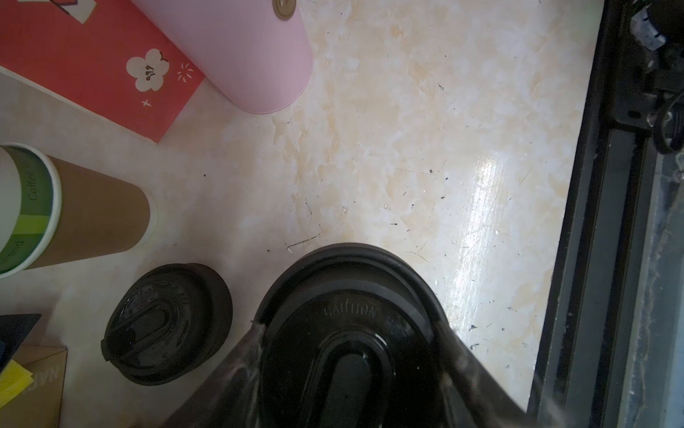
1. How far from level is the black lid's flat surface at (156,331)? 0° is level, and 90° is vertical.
14°
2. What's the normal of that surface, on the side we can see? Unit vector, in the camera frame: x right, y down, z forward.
x=0.02, y=-0.29, z=-0.96
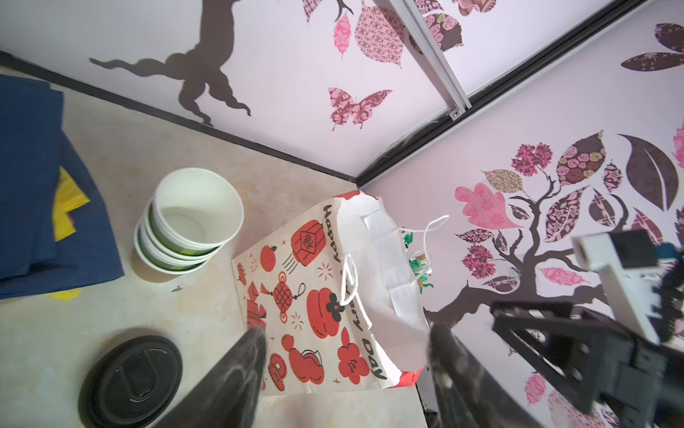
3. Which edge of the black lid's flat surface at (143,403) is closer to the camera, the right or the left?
Left
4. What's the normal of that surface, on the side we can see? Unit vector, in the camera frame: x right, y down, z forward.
x=0.76, y=-0.40, z=-0.51
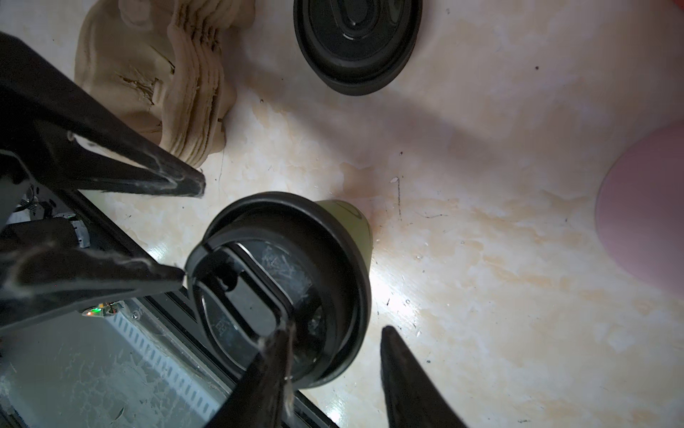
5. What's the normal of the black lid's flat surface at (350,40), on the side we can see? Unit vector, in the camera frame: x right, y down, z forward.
x=-0.10, y=0.36, z=-0.93
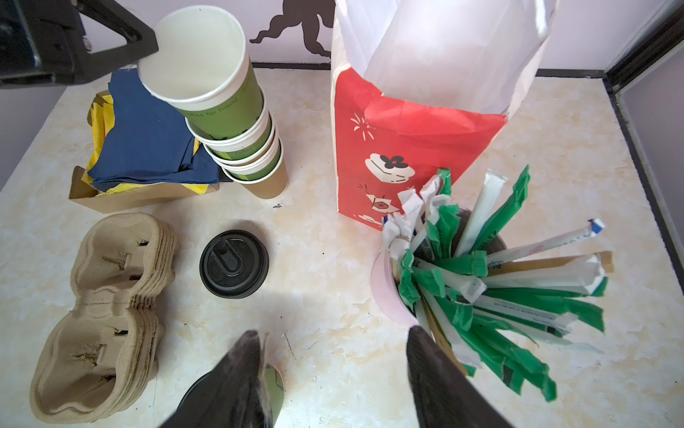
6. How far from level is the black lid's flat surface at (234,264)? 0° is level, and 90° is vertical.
13°
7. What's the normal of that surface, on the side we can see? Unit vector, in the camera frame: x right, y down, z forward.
x=0.19, y=-0.26, z=-0.94
